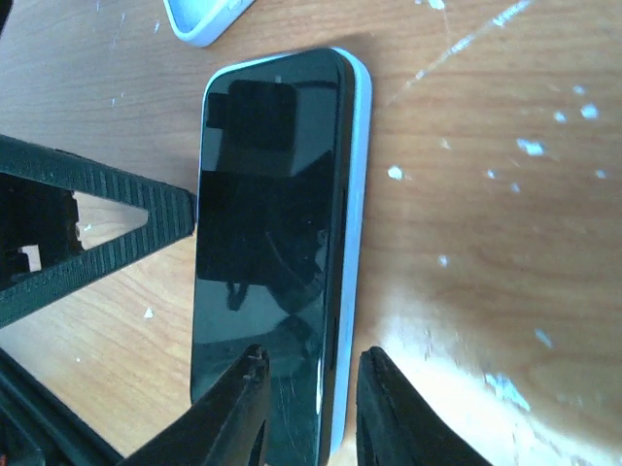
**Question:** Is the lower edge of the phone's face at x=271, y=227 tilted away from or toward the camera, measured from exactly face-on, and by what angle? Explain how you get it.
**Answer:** Normal (right, down, forward): x=-0.60, y=0.04, z=-0.80
Result: 2° away from the camera

